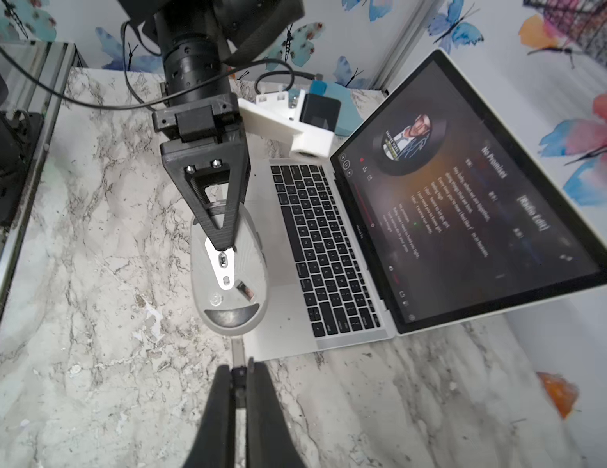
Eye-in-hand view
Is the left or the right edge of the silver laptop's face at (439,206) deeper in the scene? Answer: The left edge.
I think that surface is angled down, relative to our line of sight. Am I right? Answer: No.
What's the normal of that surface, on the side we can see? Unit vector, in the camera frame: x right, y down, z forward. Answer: x=-0.74, y=-0.09, z=-0.66
